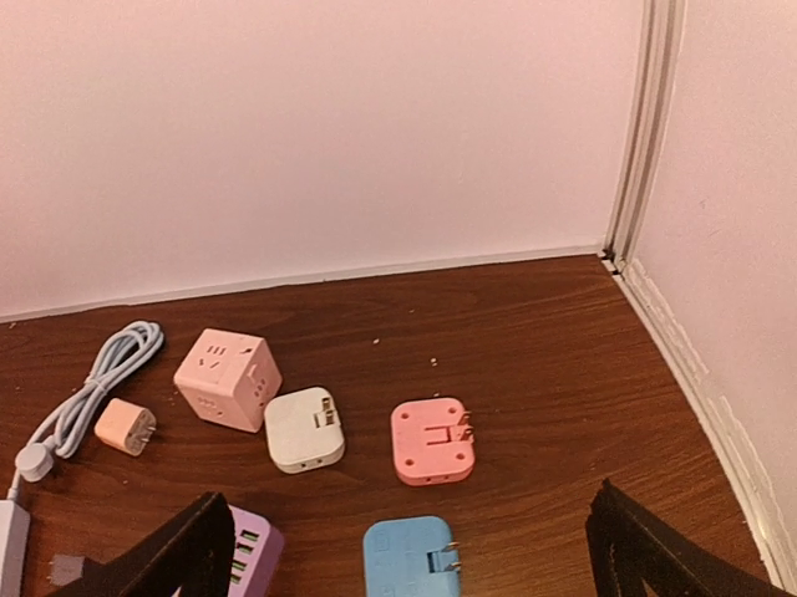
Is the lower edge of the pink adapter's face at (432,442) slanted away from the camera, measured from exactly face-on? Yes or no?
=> no
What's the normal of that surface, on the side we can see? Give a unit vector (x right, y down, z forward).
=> (-0.08, -0.73, -0.68)
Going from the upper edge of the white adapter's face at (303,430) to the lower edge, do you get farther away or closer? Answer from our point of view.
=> closer
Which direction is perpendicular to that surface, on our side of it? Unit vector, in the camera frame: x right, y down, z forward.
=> (-0.06, -0.74, -0.67)
